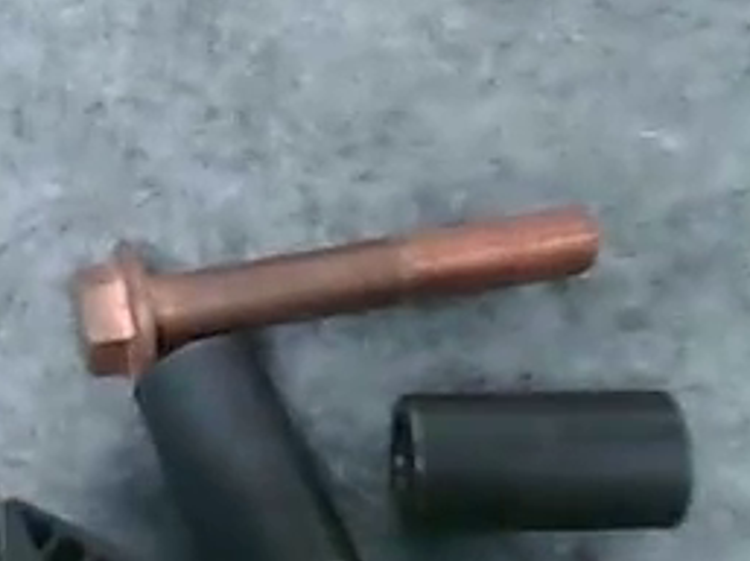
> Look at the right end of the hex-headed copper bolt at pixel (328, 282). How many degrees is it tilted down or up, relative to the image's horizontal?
Up by 9°
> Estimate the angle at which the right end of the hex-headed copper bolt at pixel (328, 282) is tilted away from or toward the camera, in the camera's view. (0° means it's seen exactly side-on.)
Away by 18°
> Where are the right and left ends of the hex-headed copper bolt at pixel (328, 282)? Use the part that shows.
(600, 237) and (77, 324)
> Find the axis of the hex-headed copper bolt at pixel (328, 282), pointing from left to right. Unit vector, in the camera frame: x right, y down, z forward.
x=0.93, y=-0.16, z=0.34
